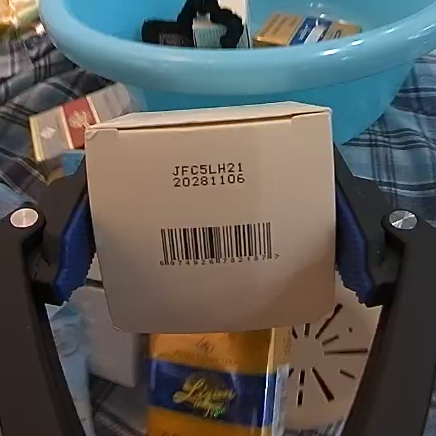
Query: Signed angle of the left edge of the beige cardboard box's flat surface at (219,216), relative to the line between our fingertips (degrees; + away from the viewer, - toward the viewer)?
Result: 0
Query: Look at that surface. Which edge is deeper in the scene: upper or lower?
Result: the lower edge
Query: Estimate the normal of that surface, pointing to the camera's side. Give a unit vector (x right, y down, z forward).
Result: [0.02, 0.32, -0.95]
